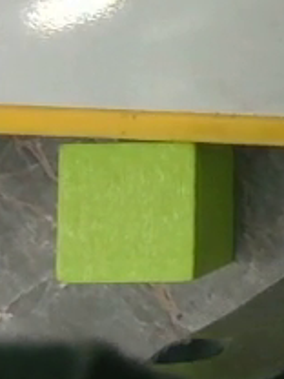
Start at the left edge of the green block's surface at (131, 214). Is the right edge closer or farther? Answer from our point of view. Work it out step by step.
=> Normal (right, down, forward): [-0.37, 0.02, -0.93]
Result: Closer.
